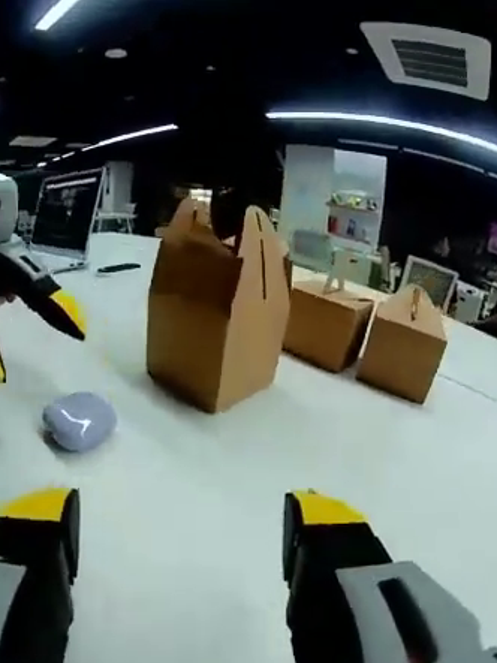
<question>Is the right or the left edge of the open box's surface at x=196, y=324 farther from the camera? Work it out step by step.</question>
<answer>Normal (right, down, forward): [-0.55, 0.17, -0.82]
Result: The left edge</answer>
